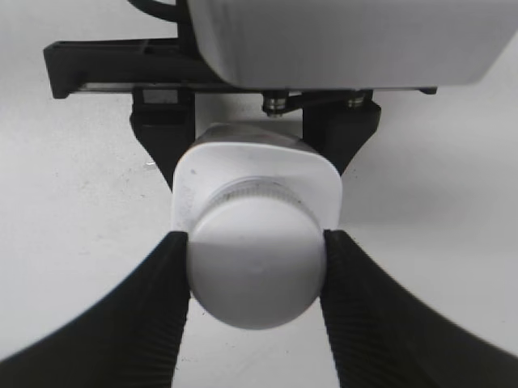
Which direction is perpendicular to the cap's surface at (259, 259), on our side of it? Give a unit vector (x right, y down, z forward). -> x=0.00, y=0.21, z=-0.98
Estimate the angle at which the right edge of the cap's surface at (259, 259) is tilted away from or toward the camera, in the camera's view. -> 0°
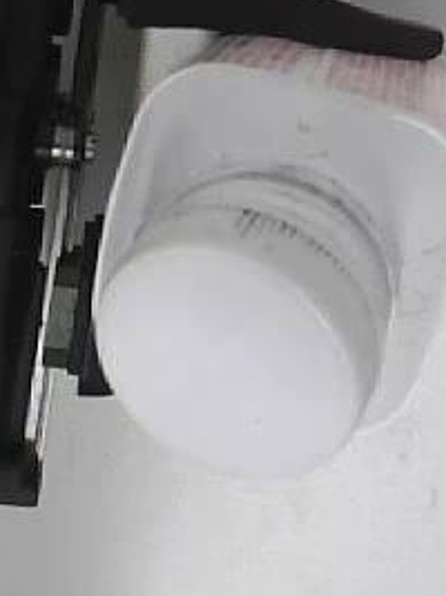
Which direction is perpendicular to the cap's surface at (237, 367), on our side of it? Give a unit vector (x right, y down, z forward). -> x=-0.26, y=0.47, z=-0.84
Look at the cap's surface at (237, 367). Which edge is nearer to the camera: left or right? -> The right edge
